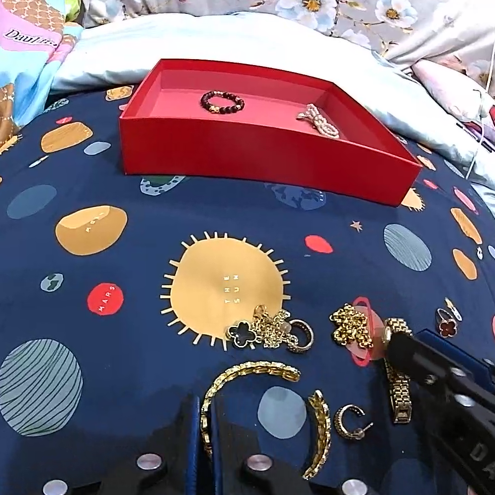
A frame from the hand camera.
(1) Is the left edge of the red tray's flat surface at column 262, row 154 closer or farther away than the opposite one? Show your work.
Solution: Normal (right, down, forward): [0.08, 0.75, -0.65]
Result: closer
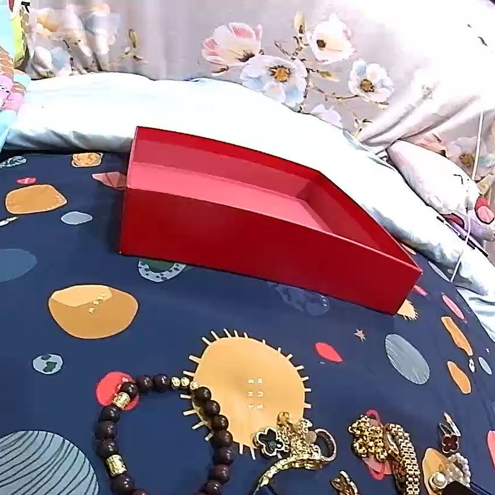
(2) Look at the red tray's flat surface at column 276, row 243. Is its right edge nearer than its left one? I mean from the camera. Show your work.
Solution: Normal (right, down, forward): [0.19, 0.52, -0.83]
Result: no
